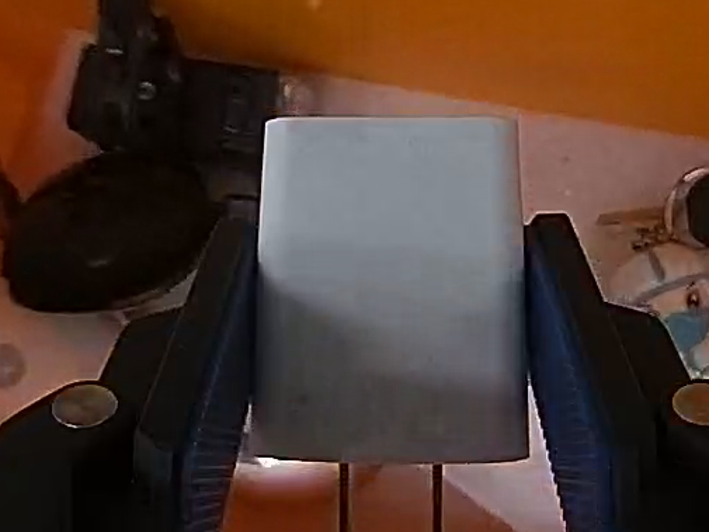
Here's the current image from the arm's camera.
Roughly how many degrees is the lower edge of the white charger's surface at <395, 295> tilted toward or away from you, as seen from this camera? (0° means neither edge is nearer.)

1° toward.

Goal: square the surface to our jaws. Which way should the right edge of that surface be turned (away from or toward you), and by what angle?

Turn it 3° away from me.

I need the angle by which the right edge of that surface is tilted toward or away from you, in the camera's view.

2° toward.

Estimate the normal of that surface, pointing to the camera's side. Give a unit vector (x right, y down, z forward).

[-0.09, -0.05, -0.99]

